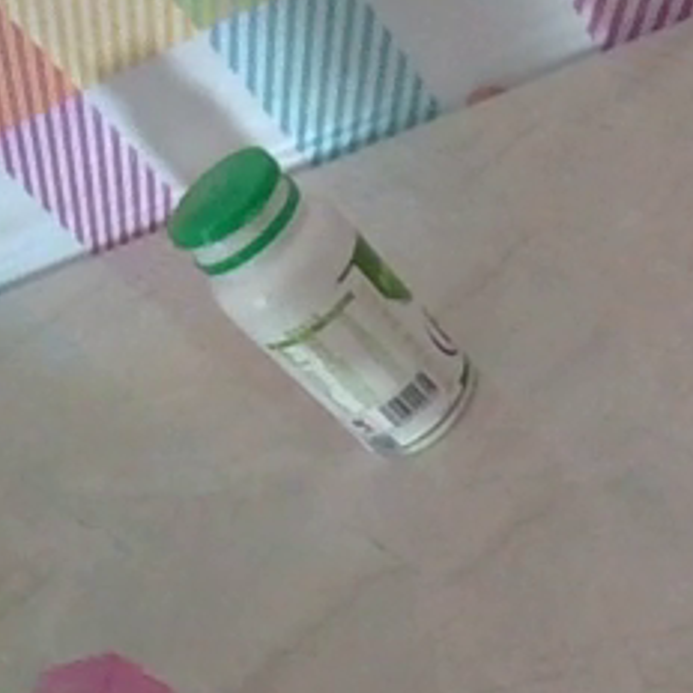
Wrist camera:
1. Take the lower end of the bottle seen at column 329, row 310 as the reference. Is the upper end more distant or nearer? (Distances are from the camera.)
Nearer.
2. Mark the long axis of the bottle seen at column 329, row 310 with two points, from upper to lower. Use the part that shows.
column 201, row 177 and column 446, row 431
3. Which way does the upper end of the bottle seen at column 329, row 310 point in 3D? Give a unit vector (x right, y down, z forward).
(-0.63, -0.65, -0.42)
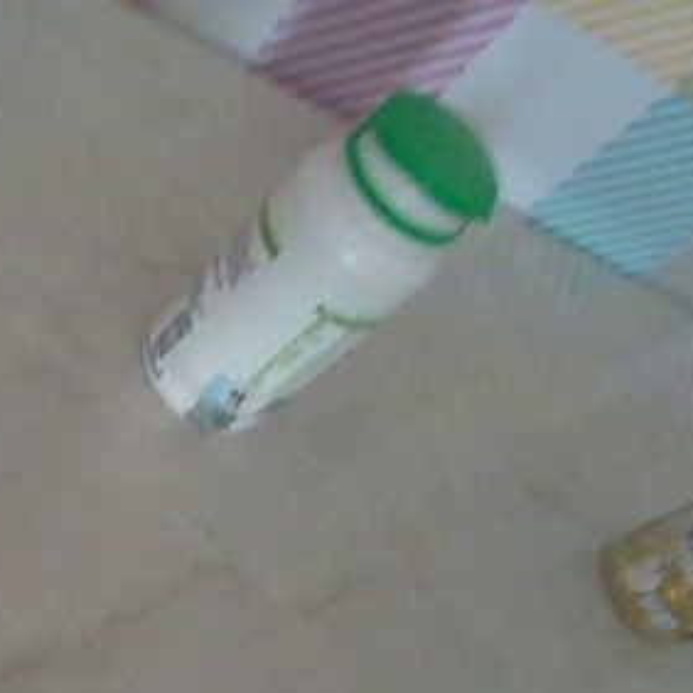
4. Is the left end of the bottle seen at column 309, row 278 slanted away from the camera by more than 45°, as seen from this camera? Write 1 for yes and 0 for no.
0
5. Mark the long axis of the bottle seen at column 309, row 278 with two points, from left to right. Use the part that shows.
column 172, row 409 and column 468, row 126
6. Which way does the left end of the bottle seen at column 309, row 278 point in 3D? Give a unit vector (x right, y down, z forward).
(-0.68, 0.58, 0.44)
